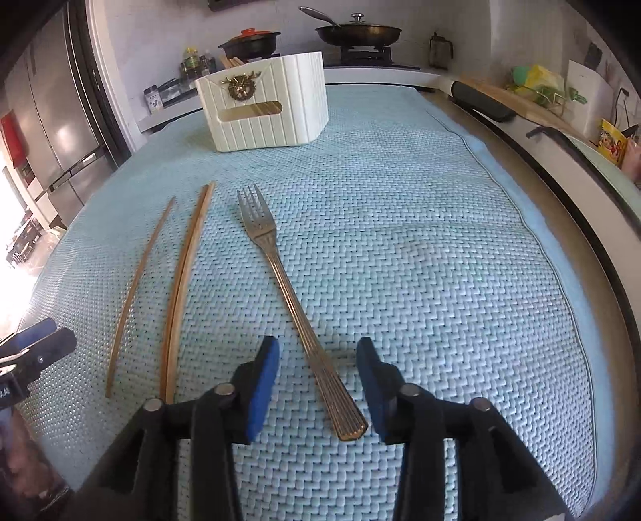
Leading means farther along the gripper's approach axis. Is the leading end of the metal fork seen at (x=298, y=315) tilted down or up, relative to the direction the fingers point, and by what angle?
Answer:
36° up
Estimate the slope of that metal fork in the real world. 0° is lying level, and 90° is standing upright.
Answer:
0°
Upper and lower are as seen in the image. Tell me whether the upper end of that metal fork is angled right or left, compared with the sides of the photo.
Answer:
left
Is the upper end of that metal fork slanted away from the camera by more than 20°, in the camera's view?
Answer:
yes
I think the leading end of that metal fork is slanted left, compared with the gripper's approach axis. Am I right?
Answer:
yes
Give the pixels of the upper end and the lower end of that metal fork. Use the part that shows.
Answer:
(x=245, y=187) and (x=357, y=439)
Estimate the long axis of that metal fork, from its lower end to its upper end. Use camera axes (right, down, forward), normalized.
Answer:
[-0.40, -0.67, 0.62]
